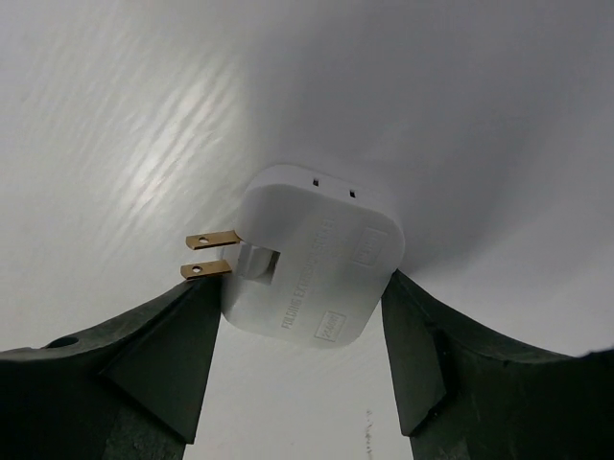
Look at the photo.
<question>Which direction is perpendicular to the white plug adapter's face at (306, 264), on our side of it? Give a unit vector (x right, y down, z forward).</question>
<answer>x=0.00, y=0.46, z=-0.89</answer>
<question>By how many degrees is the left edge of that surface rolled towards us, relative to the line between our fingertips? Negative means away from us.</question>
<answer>2</answer>
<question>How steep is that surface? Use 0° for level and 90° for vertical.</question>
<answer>6°</answer>
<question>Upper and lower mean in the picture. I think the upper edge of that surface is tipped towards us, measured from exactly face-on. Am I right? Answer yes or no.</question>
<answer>yes</answer>
